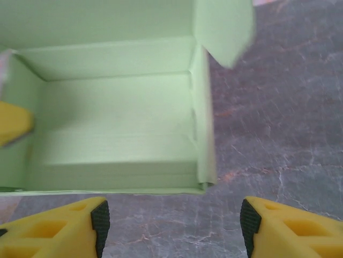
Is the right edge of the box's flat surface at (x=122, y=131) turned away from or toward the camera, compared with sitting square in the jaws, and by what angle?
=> Toward the camera by 2°
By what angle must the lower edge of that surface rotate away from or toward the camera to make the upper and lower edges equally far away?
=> Turn it away from the camera by 20°
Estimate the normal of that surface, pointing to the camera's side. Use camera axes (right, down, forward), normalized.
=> x=-0.05, y=-0.34, z=-0.94
